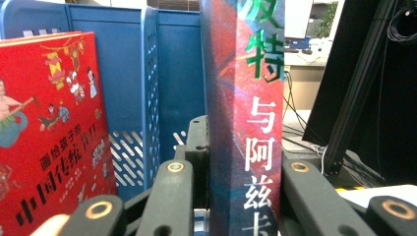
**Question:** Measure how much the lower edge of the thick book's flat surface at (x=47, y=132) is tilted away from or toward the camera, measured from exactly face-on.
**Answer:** 4 deg away from the camera

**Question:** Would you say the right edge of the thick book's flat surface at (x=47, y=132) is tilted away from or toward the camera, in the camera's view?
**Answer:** Away from the camera

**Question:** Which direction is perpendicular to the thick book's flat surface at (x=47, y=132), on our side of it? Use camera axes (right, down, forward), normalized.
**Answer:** x=0.99, y=0.03, z=0.11

